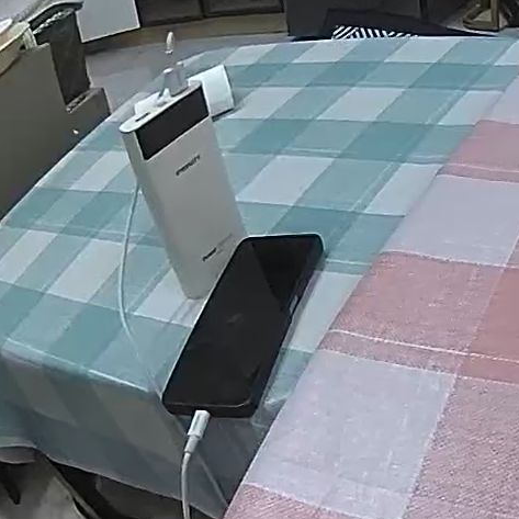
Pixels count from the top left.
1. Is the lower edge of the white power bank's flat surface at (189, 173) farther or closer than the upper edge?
Farther.
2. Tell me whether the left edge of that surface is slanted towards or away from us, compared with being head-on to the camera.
Towards.
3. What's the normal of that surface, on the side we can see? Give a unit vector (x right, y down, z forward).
[0.63, 0.20, -0.75]
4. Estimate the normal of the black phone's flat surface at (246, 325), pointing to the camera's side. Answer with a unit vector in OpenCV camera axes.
[-0.31, -0.76, -0.57]
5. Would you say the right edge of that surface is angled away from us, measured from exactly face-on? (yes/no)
No.
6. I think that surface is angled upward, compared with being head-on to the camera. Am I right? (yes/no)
Yes.
